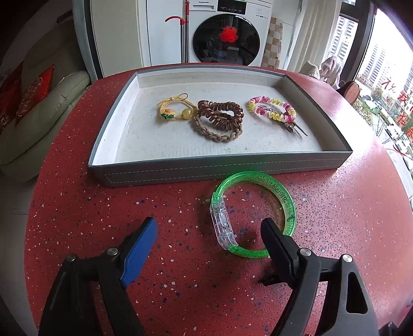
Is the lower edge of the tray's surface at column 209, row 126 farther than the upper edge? no
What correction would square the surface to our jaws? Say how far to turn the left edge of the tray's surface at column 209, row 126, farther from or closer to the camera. turn it farther from the camera by 2 deg
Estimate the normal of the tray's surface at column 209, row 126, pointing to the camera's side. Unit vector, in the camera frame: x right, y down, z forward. (0.03, -0.57, -0.82)
